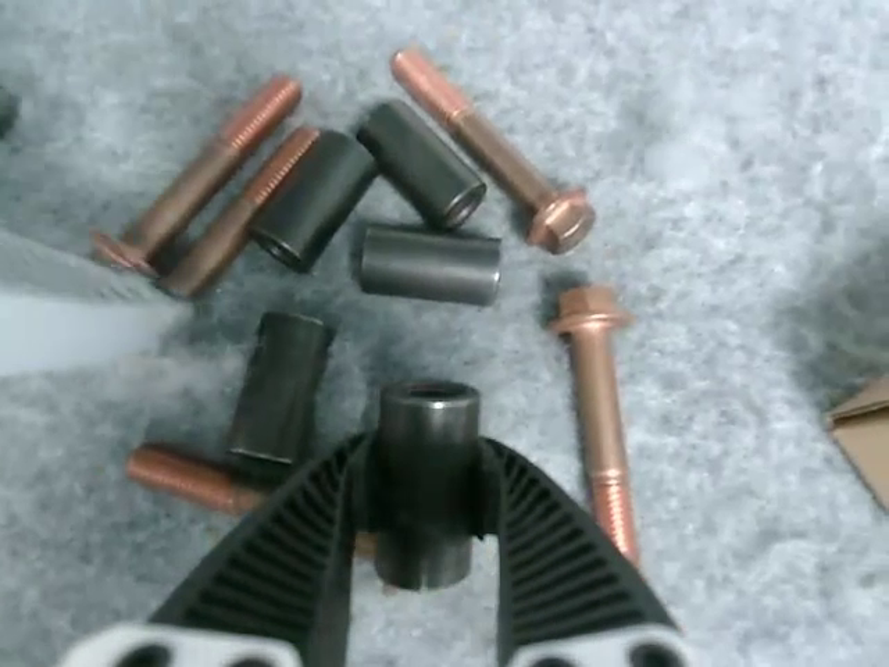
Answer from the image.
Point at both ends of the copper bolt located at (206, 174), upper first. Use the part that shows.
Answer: (294, 78) and (115, 272)
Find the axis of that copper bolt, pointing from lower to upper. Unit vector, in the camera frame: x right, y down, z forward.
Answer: [0.57, -0.79, 0.25]
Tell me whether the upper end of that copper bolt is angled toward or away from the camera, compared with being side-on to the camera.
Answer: away from the camera
